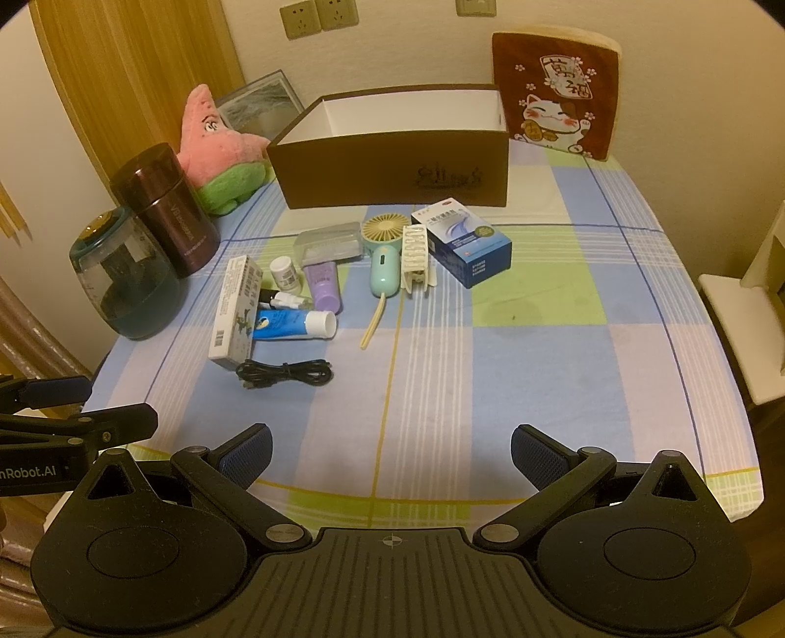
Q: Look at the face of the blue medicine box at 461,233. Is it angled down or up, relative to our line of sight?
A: up
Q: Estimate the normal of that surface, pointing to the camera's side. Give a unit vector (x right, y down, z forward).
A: (-0.16, -0.64, -0.75)
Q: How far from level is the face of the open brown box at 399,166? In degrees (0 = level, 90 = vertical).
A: 88°
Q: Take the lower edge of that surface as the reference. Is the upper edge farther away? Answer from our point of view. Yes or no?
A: no
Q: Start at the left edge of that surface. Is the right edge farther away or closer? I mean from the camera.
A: closer
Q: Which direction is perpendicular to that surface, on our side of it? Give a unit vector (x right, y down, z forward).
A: (-0.19, 0.80, -0.58)
